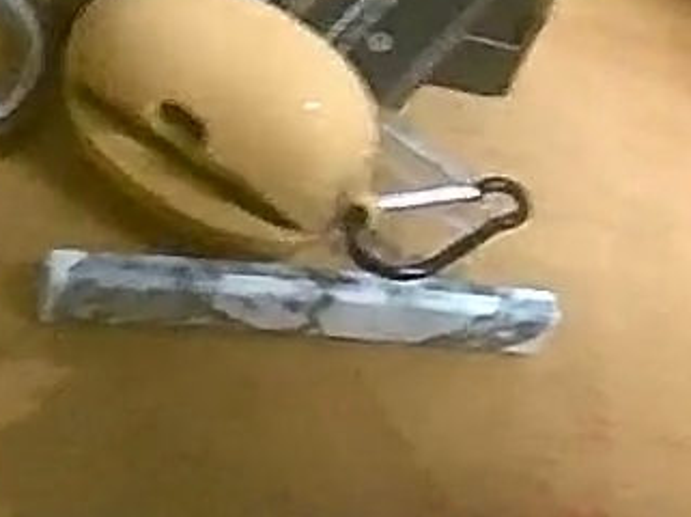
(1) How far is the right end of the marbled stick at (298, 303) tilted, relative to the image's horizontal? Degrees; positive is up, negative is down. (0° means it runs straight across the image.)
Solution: -5
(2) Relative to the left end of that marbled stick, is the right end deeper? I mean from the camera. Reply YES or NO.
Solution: YES
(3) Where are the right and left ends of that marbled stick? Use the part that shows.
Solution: (559, 330) and (35, 282)
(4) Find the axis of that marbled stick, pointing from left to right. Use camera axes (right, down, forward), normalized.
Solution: x=0.92, y=0.09, z=0.39
